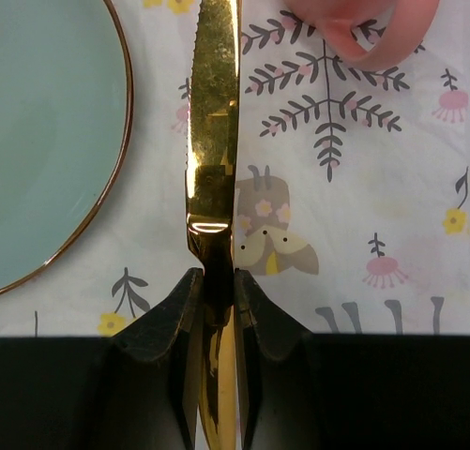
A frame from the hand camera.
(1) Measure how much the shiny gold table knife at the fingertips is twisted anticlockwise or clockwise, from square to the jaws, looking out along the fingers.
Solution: 1 degree anticlockwise
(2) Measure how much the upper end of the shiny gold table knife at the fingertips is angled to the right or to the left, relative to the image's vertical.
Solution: 1 degree to the left
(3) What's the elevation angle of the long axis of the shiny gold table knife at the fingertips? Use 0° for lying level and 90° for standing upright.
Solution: 6 degrees
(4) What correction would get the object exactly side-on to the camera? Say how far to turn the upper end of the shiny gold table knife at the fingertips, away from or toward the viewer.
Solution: turn it 8 degrees away from the viewer
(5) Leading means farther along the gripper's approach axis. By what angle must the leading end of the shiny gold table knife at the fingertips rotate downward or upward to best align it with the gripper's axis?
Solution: turn it 47 degrees downward
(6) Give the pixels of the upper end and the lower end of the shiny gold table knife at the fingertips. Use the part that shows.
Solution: (210,0) and (218,449)
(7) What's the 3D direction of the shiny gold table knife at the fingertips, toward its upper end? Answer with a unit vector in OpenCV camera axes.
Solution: [-0.01, -0.99, -0.10]
